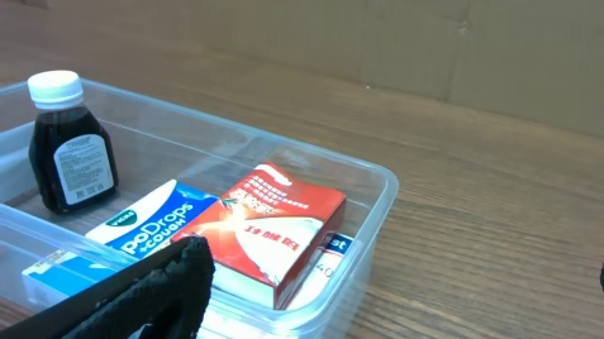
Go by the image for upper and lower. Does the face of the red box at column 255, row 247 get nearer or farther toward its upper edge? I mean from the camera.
Farther.
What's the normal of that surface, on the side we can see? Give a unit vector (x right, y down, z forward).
[0.08, -0.79, -0.60]
